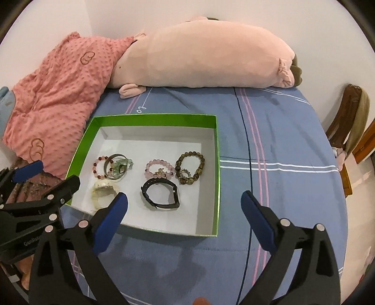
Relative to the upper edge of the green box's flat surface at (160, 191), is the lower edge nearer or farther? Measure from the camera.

Nearer.

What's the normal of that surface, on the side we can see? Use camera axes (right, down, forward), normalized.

x=-0.05, y=-0.52, z=-0.85

